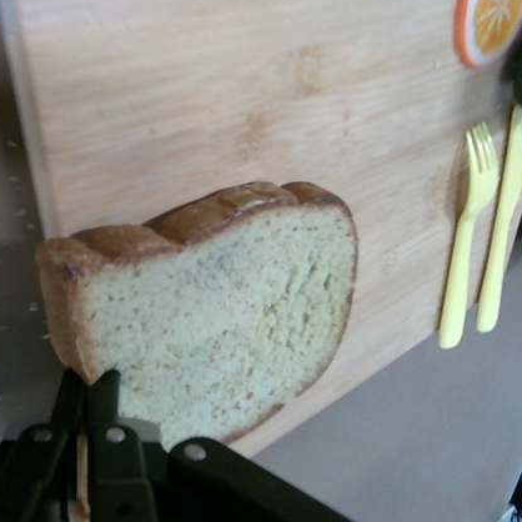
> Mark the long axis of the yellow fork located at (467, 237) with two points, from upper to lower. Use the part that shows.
(492, 123) and (443, 348)
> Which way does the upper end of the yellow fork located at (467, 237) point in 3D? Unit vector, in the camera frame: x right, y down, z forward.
[-0.04, -0.79, -0.61]
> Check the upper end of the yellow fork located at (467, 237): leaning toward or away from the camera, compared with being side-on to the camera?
toward the camera
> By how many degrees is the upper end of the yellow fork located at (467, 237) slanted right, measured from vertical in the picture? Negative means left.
12
